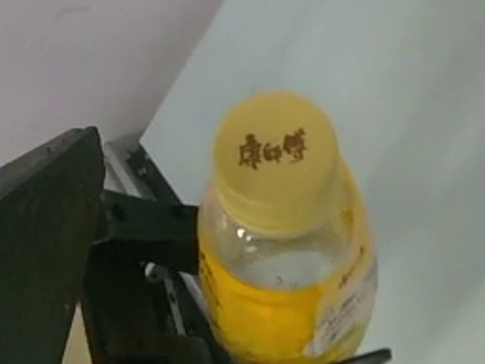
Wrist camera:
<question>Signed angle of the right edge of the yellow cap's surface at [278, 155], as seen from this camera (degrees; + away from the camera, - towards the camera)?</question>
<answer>-5</answer>
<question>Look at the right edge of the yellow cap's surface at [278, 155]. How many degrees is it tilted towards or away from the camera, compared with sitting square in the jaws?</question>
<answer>towards by 1 degree</answer>
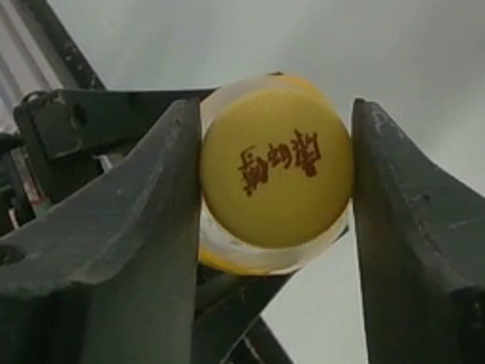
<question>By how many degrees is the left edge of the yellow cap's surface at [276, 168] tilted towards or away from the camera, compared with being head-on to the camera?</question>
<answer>towards by 4 degrees</answer>
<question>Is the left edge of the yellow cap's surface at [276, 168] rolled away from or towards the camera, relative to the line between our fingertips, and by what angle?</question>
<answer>towards by 5 degrees</answer>
